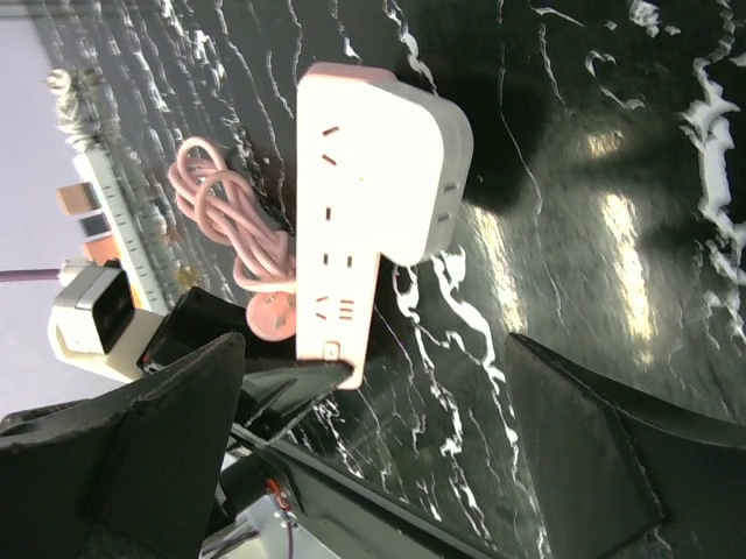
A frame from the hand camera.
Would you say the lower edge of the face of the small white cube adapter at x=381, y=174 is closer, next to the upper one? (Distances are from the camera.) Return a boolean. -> False
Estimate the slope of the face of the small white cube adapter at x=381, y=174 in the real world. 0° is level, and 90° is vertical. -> 4°
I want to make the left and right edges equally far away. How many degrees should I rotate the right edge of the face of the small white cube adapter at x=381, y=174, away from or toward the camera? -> Turn it away from the camera by 51°
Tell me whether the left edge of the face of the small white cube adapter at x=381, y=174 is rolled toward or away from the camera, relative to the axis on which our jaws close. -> Away from the camera
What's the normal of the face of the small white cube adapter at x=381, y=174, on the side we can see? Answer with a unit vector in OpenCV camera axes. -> (-0.77, 0.32, -0.55)
